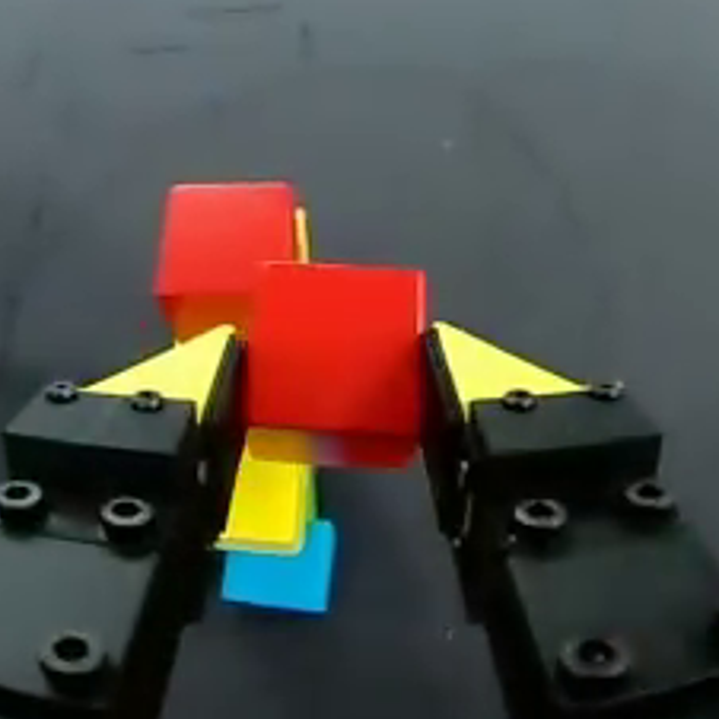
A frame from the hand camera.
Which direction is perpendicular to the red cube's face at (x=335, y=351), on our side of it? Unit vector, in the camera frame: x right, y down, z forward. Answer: x=0.02, y=-0.35, z=-0.94
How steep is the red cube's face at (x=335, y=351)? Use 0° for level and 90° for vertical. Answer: 3°
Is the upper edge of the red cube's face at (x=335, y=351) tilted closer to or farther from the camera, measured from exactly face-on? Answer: farther
